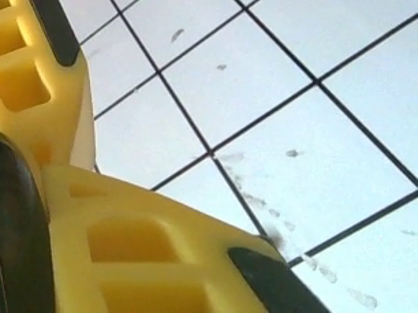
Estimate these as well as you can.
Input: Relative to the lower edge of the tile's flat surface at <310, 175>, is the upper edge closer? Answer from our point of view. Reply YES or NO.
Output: NO
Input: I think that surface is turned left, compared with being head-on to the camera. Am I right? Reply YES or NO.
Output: YES
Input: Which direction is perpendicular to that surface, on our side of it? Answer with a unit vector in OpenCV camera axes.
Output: (-0.40, -0.35, -0.85)
